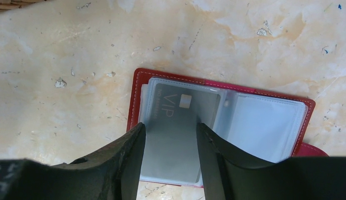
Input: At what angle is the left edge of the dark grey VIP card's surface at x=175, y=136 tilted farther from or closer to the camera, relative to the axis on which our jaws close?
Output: 1 degree closer to the camera
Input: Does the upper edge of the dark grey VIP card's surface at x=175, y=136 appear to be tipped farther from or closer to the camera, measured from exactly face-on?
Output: Closer to the camera
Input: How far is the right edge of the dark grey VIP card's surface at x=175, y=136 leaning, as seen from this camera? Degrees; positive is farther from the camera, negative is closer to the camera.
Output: 2
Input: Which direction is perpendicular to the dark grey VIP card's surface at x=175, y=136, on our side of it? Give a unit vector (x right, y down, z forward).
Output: [0.01, 0.24, -0.97]
